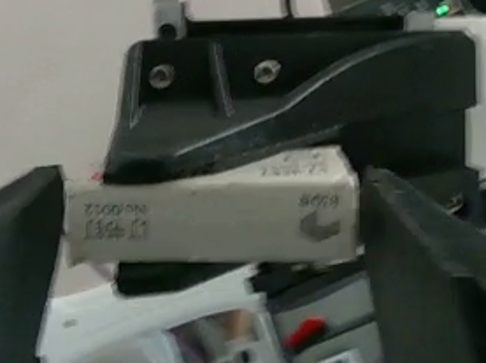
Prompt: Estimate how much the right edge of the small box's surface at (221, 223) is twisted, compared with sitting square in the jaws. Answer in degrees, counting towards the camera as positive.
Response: -5

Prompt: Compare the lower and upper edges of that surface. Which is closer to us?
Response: The upper edge.

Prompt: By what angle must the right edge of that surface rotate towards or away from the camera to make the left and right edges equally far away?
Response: Turn it towards the camera by 4 degrees.

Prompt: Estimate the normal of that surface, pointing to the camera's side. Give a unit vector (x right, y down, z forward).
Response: [0.10, 0.21, -0.97]

